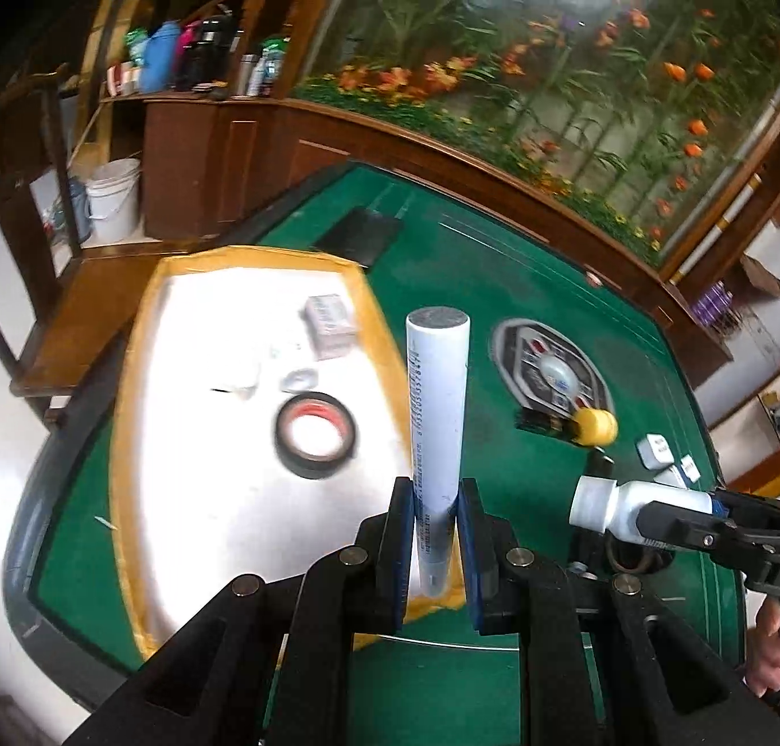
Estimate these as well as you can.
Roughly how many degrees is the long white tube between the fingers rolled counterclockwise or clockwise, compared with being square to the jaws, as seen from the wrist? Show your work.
Ends: lower x=435, y=597; upper x=434, y=306
Axis, upper to lower (right, down, forward): x=0.06, y=0.89, z=0.44
Fingers: x=0.10, y=-0.20, z=0.97
Result: Counterclockwise by 1 degree.

